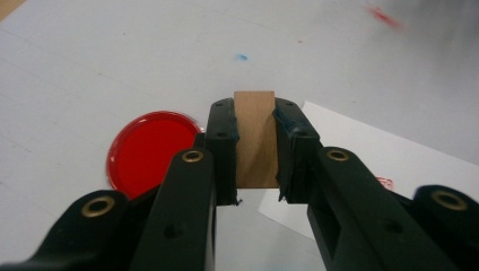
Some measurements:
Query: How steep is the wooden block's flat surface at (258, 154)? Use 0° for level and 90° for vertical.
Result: 19 degrees
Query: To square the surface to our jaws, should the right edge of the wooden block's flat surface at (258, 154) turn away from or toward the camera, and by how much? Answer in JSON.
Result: {"turn": "toward", "degrees": 3}
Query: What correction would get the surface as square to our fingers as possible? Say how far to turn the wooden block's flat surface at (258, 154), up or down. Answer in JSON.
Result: {"turn": "down", "degrees": 24}
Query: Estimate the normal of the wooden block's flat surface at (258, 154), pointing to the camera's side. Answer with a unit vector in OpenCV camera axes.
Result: [0.05, -0.11, -0.99]
